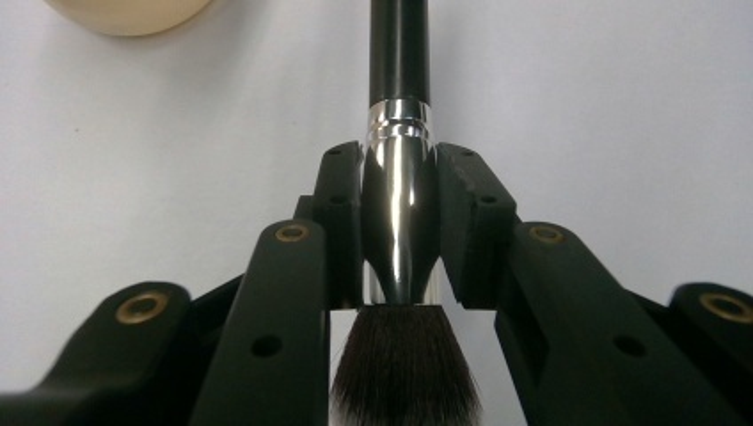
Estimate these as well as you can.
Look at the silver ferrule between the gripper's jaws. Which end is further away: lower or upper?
upper

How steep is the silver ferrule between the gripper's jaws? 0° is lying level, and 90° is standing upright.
4 degrees

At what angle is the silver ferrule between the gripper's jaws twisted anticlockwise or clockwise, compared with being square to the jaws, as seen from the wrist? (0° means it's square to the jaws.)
clockwise by 2 degrees

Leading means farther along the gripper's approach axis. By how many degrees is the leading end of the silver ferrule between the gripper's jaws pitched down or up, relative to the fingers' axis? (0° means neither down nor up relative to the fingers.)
up by 58 degrees

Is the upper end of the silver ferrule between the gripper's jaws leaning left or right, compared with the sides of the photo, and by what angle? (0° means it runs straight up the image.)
right by 1 degree

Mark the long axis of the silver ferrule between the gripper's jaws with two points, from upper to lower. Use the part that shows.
(403, 100) and (401, 304)

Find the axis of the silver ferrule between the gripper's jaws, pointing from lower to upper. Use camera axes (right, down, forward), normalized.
[0.03, -0.97, 0.25]

